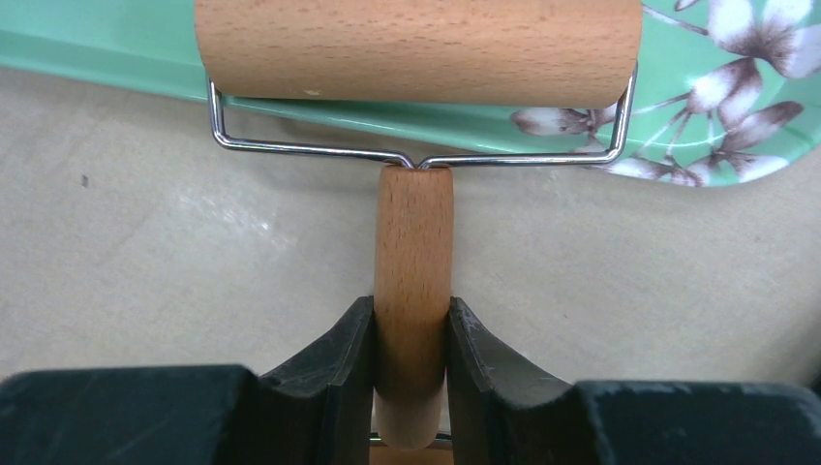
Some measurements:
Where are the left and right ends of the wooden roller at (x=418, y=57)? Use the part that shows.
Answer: (x=201, y=61) and (x=636, y=56)
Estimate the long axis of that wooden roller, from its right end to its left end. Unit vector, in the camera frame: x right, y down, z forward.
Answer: x=-1.00, y=0.00, z=0.05
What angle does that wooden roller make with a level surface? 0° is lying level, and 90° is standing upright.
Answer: 1°
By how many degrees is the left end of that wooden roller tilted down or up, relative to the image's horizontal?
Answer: Down by 1°
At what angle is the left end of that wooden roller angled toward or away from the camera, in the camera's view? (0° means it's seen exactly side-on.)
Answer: Away by 2°
